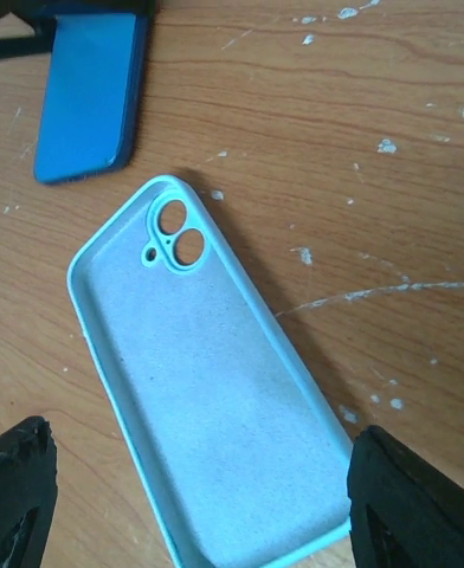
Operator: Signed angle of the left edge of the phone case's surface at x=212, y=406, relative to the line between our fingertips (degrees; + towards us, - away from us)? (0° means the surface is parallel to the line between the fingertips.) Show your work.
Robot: Normal (right, down, forward): [-0.48, -0.18, -0.86]
Line between the fingertips: [1.00, -0.01, 0.05]
Result: -31
